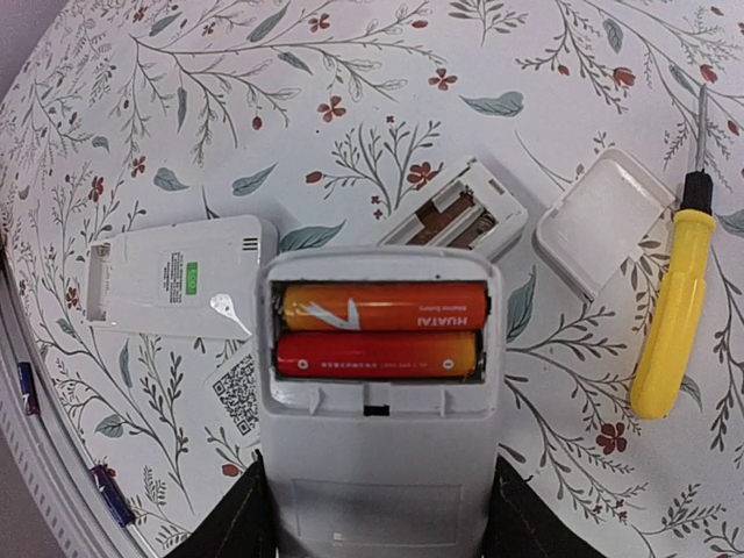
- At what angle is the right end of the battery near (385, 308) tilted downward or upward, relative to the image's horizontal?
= Down by 1°
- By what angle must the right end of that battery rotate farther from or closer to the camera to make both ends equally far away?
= Turn it farther from the camera by 4°
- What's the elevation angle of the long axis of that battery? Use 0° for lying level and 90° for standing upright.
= 10°
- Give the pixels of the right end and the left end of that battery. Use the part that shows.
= (487, 308) and (283, 306)
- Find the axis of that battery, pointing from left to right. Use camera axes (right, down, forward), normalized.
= (1.00, 0.01, -0.10)
